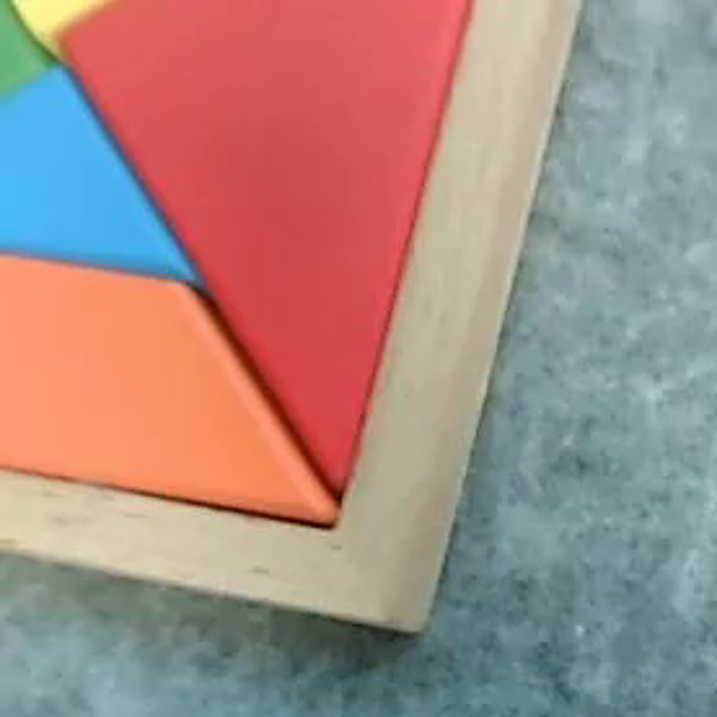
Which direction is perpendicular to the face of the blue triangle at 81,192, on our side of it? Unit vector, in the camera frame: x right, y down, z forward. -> [-0.41, -0.32, -0.86]
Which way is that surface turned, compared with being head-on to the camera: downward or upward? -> Upward
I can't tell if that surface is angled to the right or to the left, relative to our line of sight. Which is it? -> To the left
